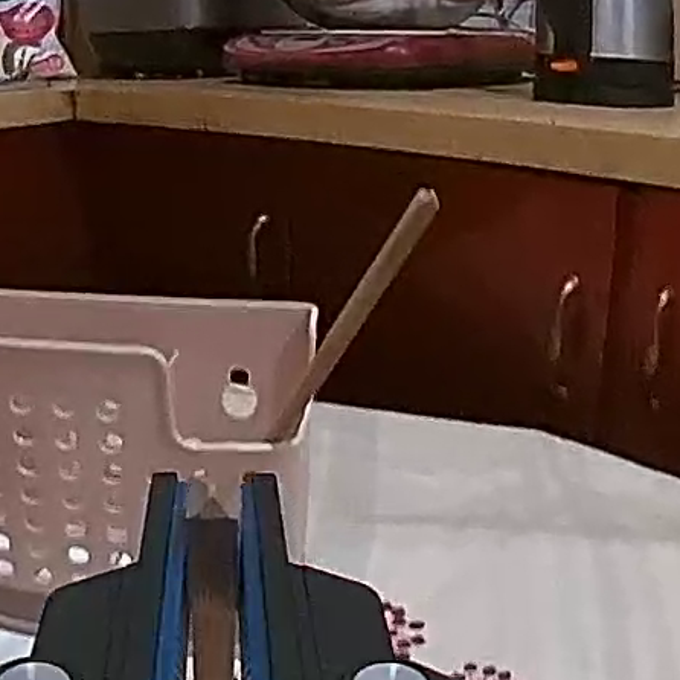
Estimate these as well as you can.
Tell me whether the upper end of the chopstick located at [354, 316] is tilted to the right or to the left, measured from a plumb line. To the right
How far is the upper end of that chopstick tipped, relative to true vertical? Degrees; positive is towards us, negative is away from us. 20
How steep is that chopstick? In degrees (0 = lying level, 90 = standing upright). 58 degrees
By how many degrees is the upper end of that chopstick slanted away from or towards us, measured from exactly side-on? 34 degrees towards us
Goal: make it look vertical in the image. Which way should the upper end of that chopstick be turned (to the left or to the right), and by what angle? Turn it 32 degrees to the left
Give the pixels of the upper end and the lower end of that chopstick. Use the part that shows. [432, 190] and [273, 440]
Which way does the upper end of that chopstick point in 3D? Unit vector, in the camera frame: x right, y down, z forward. [0.44, -0.69, -0.57]
